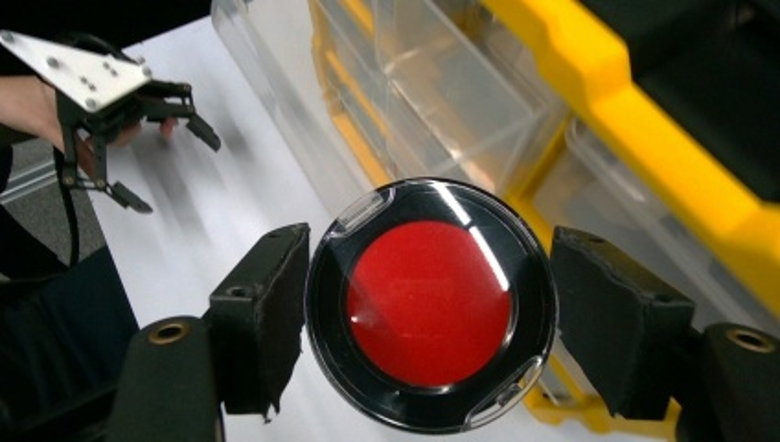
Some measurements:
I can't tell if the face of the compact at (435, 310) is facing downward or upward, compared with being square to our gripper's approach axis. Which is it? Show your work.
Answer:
Normal (right, down, forward): x=0.01, y=-0.23, z=-0.97
Fingers: x=-0.01, y=-0.29, z=0.96
Result: up
